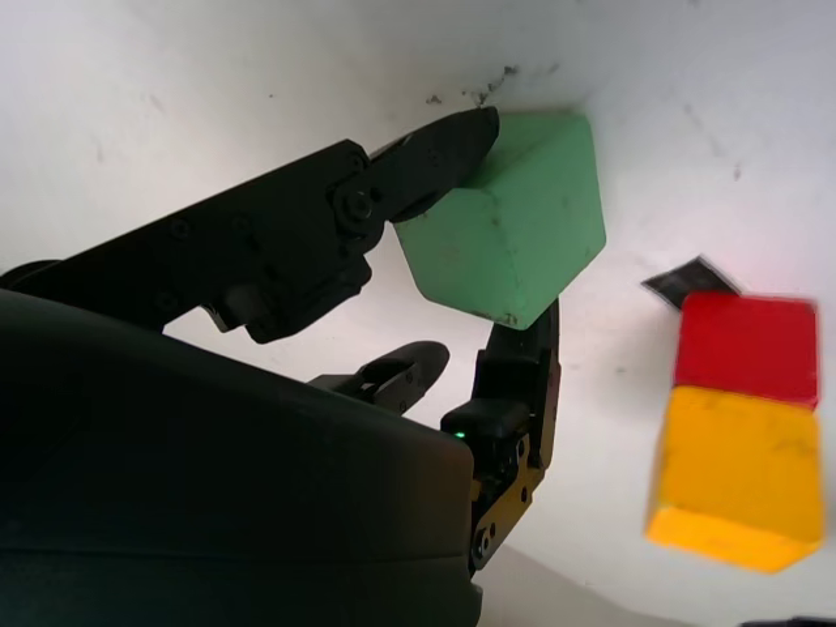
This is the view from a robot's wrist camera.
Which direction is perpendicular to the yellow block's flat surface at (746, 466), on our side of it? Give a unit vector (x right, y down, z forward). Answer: (-0.27, -0.60, -0.76)
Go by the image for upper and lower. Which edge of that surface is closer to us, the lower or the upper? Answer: the lower edge
